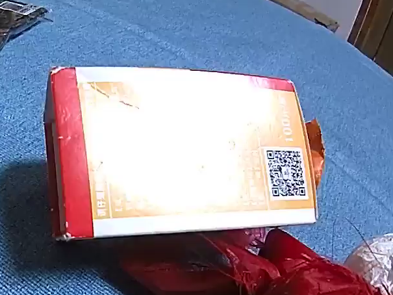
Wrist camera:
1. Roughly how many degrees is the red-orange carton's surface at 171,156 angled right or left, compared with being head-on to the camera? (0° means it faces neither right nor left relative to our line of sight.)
right by 22 degrees
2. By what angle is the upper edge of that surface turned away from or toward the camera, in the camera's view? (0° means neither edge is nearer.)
away from the camera by 12 degrees
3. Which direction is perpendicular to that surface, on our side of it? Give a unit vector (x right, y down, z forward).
x=0.43, y=-0.22, z=-0.88
